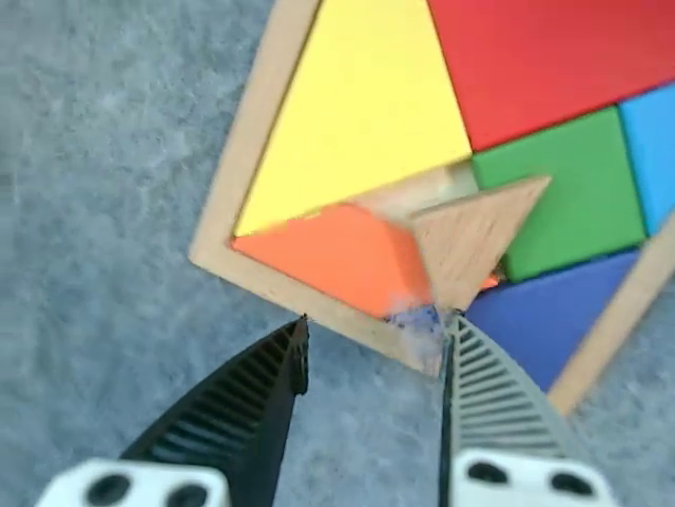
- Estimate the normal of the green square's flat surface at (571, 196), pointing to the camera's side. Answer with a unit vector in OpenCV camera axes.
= x=-0.16, y=0.32, z=-0.93
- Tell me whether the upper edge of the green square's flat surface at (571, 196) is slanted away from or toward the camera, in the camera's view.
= Toward the camera.
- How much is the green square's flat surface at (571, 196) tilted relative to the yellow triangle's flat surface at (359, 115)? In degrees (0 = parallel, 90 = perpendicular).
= 1°.
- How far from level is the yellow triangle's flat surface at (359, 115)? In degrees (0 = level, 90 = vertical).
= 3°.
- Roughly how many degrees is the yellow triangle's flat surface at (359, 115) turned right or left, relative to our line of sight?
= 7° left.
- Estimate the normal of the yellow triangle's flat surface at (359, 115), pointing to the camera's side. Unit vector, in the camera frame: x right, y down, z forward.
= x=-0.17, y=0.30, z=-0.94
